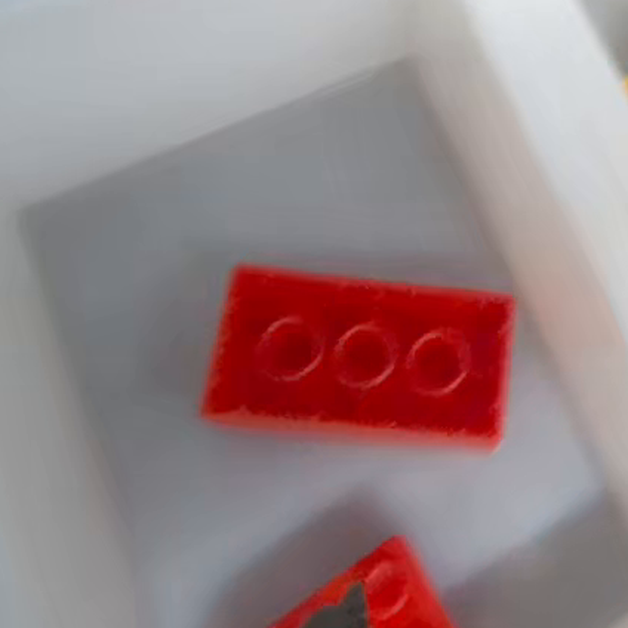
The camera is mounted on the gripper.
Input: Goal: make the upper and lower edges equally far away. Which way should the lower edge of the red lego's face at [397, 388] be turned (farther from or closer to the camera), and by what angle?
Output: Turn it farther from the camera by 8°
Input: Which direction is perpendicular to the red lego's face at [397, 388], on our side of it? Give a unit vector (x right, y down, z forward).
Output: (-0.12, -0.20, -0.97)
